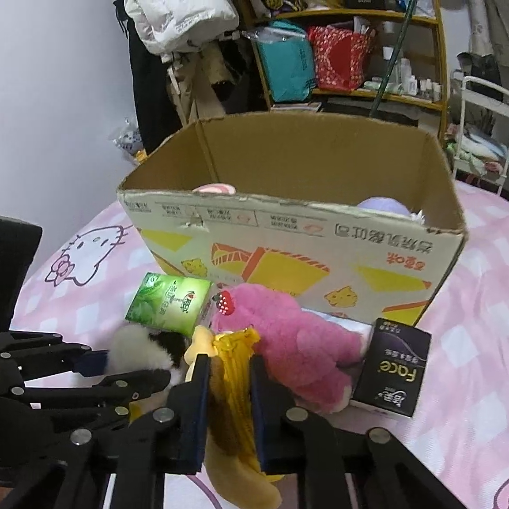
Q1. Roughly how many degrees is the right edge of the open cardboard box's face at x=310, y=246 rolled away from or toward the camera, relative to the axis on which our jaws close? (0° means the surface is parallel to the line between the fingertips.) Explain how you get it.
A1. Normal (right, down, forward): [-0.34, 0.74, -0.57]
Line between the fingertips: [1.00, 0.01, 0.09]
Result: Toward by 23 degrees.

